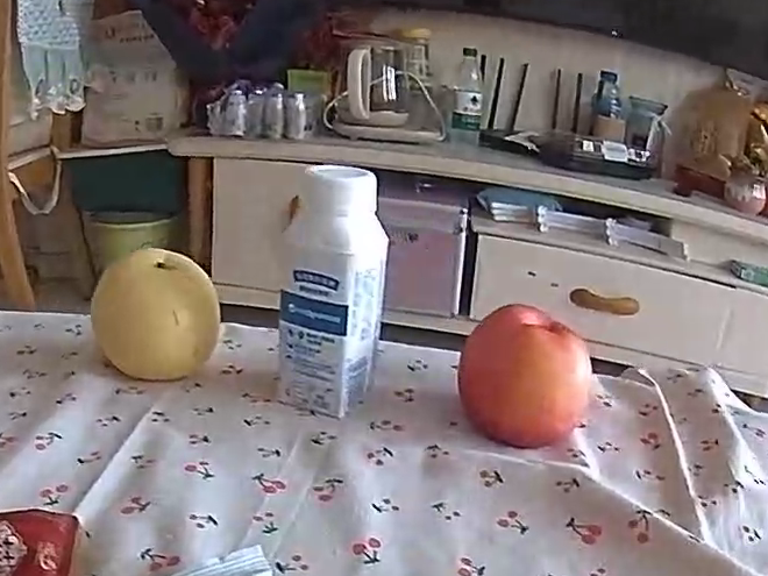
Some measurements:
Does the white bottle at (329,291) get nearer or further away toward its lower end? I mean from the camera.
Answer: further away
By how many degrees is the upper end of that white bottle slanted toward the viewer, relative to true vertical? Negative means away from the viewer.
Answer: -4
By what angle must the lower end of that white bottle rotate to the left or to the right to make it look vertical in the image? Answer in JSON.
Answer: {"turn": "right", "degrees": 6}
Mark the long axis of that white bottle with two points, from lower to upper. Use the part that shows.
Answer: (315,416) and (342,166)
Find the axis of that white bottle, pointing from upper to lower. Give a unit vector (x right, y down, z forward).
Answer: x=-0.14, y=0.95, z=0.26
